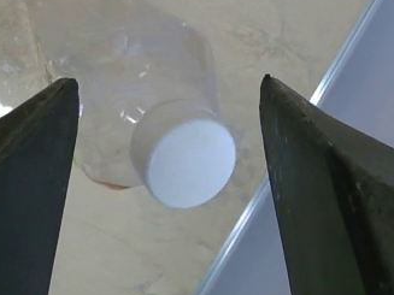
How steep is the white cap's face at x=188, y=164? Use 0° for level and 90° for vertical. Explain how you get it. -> Normal (right, down, forward): (0.38, 0.40, -0.83)
Up: (0.42, 0.41, -0.81)
Result: 3°.
